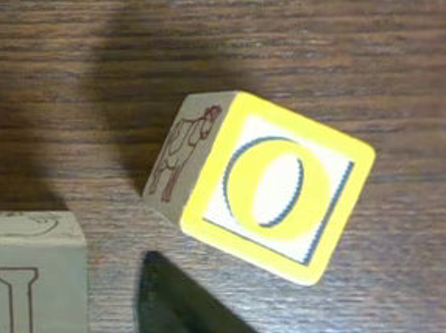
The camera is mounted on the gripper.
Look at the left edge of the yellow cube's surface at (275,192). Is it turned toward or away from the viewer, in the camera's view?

Toward the viewer.

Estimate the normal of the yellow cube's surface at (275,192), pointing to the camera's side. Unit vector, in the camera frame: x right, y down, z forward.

[0.35, 0.13, -0.93]

